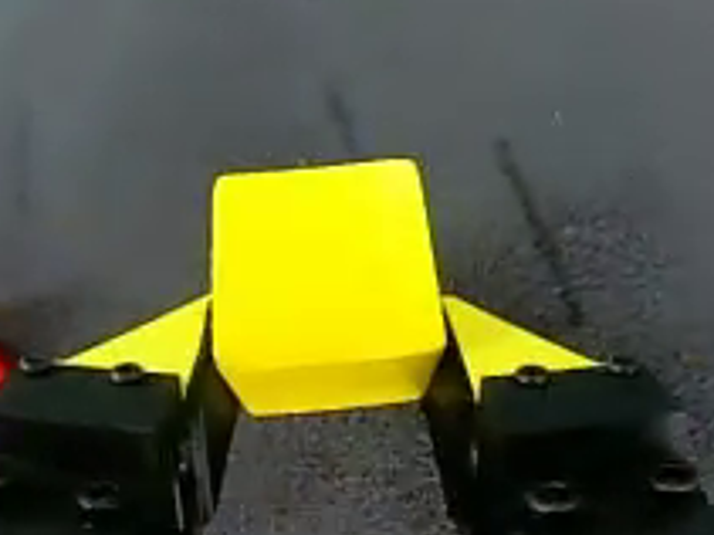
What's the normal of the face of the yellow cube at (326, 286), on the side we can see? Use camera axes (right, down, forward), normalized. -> [0.02, -0.34, -0.94]
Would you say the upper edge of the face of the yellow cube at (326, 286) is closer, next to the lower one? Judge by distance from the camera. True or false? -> False.
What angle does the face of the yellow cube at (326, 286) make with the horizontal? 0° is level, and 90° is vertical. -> 10 deg.
